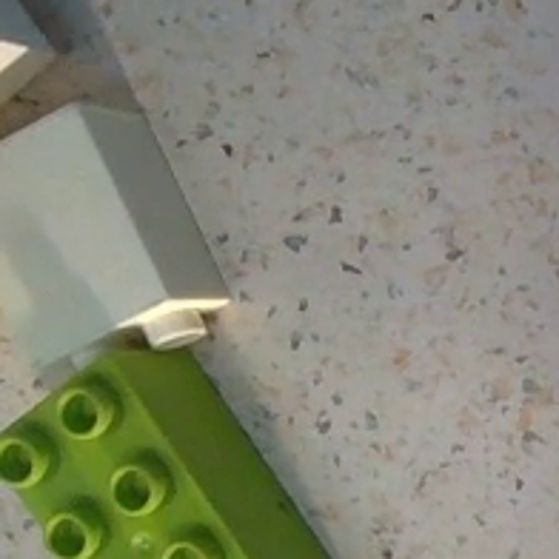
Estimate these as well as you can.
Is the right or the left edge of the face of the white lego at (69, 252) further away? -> The left edge
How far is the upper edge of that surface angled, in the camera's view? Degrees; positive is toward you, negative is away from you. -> 0
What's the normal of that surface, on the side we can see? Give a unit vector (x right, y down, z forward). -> [-0.59, 0.01, -0.81]
